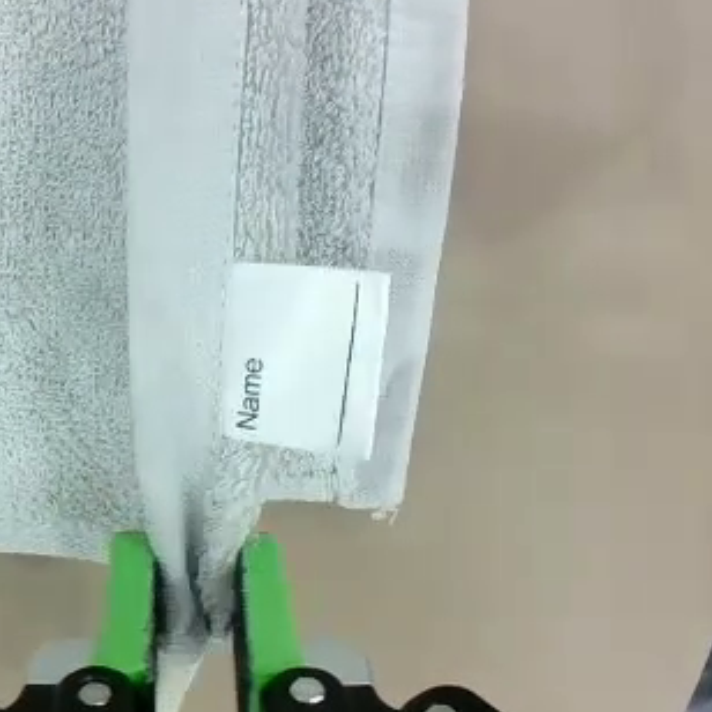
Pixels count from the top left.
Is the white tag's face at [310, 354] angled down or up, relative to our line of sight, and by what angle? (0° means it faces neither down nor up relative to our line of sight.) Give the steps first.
Normal (right, down, forward): [0.41, 0.27, -0.87]
Result: down by 16°

